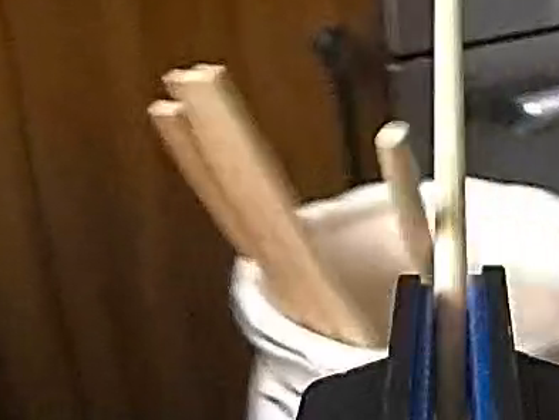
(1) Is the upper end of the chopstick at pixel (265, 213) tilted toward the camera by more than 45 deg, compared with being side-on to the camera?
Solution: Nope.
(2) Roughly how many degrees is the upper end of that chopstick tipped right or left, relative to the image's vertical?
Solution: 29 deg left.
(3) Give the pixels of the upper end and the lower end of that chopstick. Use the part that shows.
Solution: (185, 64) and (350, 358)
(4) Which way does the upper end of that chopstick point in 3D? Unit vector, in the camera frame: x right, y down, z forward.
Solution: (-0.40, -0.73, -0.56)
